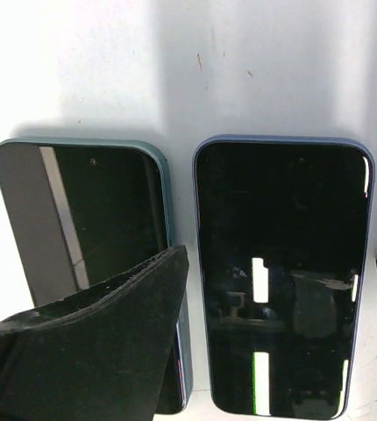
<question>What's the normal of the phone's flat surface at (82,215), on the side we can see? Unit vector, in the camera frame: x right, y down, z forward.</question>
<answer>[-0.30, 0.36, -0.88]</answer>
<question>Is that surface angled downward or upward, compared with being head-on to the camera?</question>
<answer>downward</answer>
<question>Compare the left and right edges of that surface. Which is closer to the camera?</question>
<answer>the right edge</answer>
